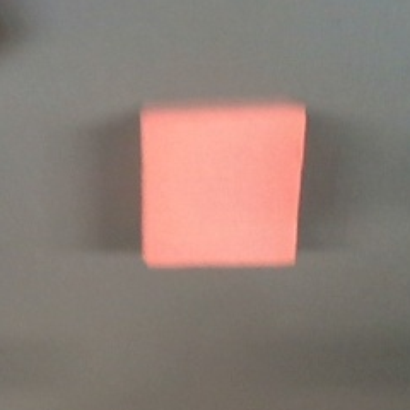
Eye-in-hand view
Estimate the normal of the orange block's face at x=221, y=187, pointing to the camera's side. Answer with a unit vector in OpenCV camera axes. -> (0.05, 0.21, -0.98)
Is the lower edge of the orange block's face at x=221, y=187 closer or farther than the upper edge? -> farther
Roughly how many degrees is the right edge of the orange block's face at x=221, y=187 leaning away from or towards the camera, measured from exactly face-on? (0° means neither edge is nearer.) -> away from the camera by 4 deg
